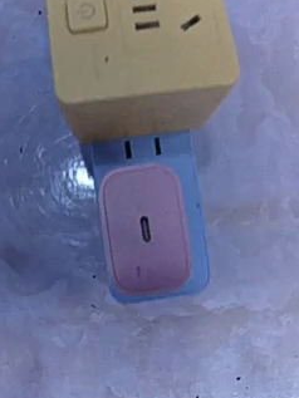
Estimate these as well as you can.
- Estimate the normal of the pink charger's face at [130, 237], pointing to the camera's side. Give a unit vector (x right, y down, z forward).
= x=0.05, y=-0.09, z=-0.99
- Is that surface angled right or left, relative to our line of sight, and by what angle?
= Right by 1°.
